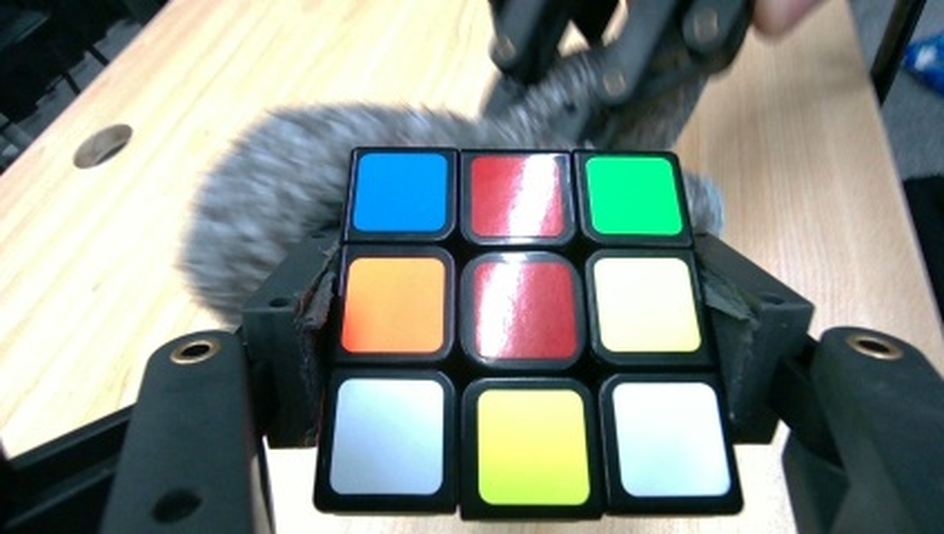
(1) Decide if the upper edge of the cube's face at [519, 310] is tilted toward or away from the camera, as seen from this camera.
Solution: away
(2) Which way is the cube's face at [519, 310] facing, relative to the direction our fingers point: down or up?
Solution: up
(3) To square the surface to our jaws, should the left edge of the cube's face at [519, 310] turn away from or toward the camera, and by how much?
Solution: turn it toward the camera by 1°
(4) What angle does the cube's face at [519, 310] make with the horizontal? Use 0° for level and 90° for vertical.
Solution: 16°
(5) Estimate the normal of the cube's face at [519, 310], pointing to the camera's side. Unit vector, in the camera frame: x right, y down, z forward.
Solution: (-0.01, -0.38, -0.93)
